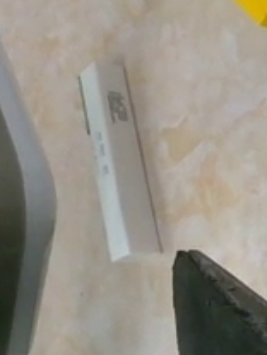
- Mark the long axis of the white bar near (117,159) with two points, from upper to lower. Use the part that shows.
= (97,62) and (138,257)
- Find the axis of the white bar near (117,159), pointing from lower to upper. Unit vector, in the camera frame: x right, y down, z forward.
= x=-0.20, y=-0.93, z=0.31
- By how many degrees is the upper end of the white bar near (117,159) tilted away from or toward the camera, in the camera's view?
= 20 deg away.
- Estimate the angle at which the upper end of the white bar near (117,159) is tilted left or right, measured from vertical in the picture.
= 12 deg left.
